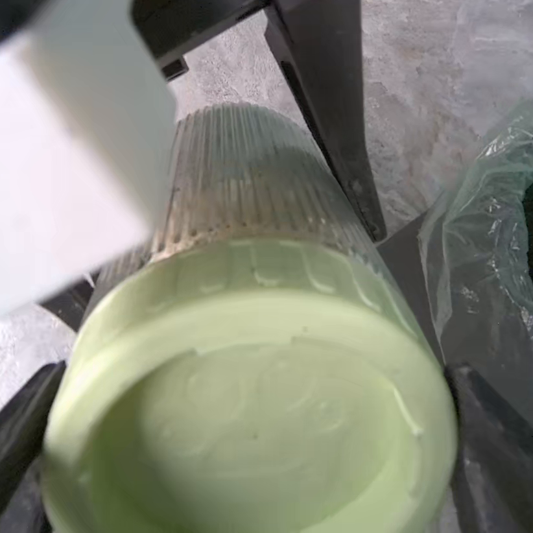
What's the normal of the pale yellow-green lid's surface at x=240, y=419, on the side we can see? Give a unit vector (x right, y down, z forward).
(0.13, 0.59, -0.80)
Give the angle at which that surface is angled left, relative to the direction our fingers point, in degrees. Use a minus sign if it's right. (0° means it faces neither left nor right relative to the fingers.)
-6
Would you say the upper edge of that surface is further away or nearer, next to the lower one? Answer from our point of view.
Nearer.
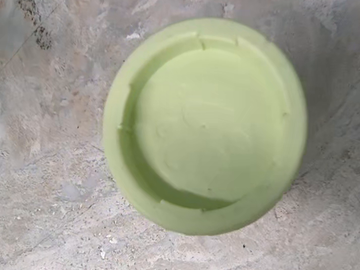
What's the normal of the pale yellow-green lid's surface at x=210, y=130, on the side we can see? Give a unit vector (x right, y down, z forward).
(-0.20, -0.18, -0.96)
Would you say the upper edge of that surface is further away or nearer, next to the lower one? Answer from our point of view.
Further away.
